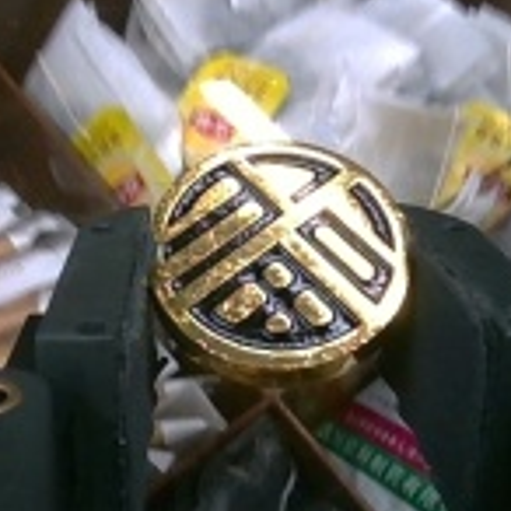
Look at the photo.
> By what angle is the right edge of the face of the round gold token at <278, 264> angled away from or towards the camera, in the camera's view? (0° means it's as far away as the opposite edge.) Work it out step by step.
Normal (right, down, forward): (-0.08, -0.45, -0.89)
Result: 3° towards
